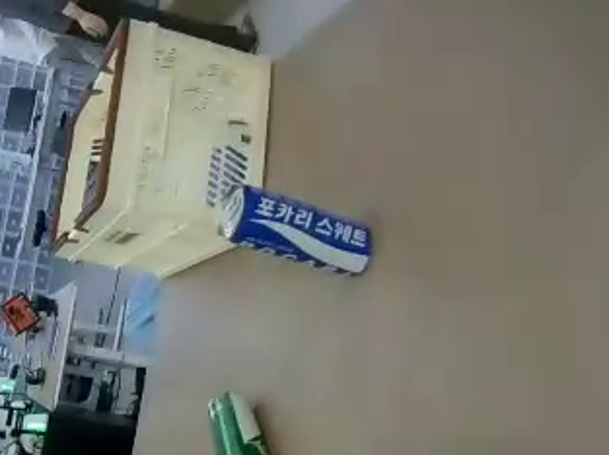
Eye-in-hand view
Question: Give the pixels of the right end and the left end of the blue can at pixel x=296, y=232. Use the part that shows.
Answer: x=371, y=255 and x=220, y=210

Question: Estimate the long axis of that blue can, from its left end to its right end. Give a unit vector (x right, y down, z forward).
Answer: (0.88, 0.25, 0.41)

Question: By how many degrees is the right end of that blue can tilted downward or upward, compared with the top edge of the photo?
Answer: 17 degrees down

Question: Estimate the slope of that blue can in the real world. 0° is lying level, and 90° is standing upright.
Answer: 88 degrees

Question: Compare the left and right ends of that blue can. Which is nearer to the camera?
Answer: left

